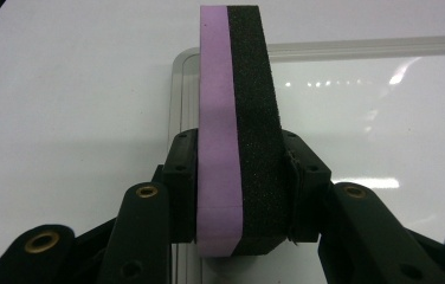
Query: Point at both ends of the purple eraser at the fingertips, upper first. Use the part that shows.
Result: (215, 6) and (221, 256)
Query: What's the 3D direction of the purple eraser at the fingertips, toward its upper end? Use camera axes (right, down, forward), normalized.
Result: (-0.03, -0.92, 0.40)
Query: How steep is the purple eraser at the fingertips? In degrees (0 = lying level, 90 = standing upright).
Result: 7 degrees.
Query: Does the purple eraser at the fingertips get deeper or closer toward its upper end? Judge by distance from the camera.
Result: Deeper.
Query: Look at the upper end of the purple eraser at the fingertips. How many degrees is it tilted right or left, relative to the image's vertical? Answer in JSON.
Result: {"direction": "left", "degrees": 1}
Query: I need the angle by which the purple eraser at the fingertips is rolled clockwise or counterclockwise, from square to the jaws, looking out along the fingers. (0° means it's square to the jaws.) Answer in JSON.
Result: {"direction": "counterclockwise", "degrees": 1}
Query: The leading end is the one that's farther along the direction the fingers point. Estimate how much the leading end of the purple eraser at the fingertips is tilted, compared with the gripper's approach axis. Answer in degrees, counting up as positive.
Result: 49
